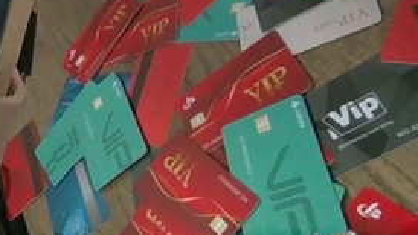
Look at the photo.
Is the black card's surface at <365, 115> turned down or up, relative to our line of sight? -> up
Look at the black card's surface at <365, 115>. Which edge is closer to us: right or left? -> the right edge
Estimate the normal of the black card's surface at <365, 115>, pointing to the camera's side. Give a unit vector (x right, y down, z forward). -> x=-0.59, y=-0.40, z=-0.70
